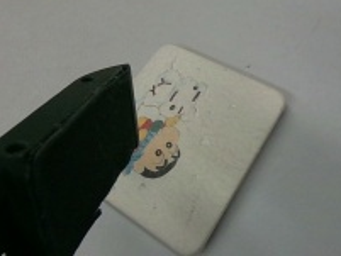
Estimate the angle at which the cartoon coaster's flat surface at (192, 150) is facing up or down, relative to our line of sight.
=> 21° up
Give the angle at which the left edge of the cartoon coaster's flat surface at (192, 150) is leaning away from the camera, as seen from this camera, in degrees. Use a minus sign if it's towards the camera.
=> 19
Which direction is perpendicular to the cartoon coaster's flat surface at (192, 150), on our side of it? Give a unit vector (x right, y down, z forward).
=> (-0.35, -0.39, -0.85)
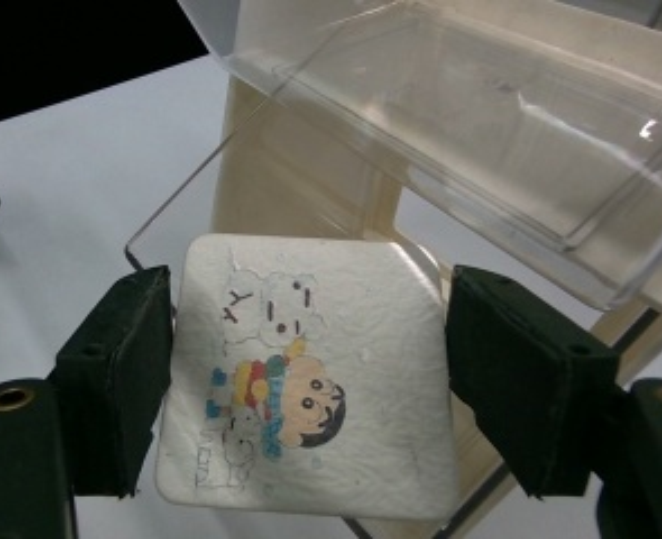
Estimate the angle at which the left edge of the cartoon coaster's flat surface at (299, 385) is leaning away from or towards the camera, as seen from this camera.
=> 1° towards the camera
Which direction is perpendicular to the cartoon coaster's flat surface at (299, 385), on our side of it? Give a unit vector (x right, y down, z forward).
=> (0.07, -0.44, -0.90)
